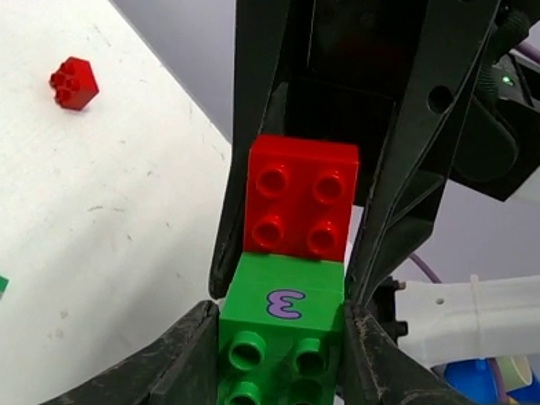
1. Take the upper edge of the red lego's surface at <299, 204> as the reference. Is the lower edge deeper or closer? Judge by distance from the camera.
deeper
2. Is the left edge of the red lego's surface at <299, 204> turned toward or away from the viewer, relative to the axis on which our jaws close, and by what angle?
2 degrees away
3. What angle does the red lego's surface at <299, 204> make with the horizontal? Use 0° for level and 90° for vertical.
72 degrees
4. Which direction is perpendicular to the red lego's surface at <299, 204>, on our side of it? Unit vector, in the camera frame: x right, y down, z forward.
x=-0.10, y=0.24, z=-0.96
